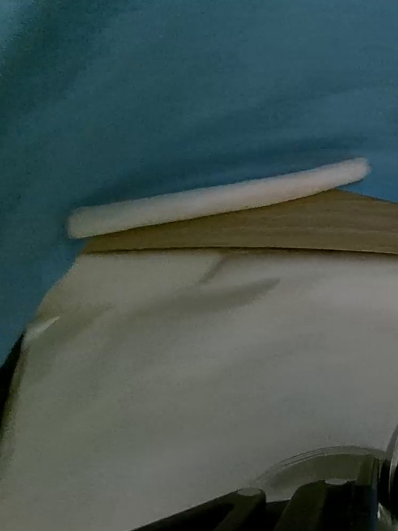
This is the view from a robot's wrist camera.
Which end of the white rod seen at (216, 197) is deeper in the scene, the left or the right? The right end
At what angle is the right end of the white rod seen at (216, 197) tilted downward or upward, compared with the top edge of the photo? Upward by 11 deg
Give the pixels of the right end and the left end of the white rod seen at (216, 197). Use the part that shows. (370, 178) and (68, 236)
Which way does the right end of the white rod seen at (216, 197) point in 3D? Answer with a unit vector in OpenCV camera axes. [0.97, -0.22, 0.10]
